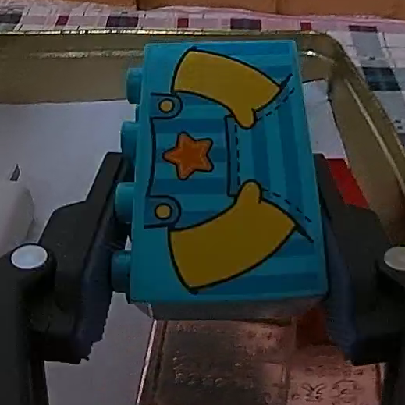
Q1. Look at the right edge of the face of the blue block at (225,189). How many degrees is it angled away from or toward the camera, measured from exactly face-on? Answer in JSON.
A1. {"direction": "none", "degrees": 0}

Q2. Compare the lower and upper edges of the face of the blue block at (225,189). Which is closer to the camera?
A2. The lower edge.

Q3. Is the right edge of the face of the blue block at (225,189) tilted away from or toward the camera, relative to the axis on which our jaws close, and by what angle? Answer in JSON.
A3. {"direction": "toward", "degrees": 1}

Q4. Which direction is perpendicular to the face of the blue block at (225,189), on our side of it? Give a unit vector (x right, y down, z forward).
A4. [-0.04, -0.36, -0.93]

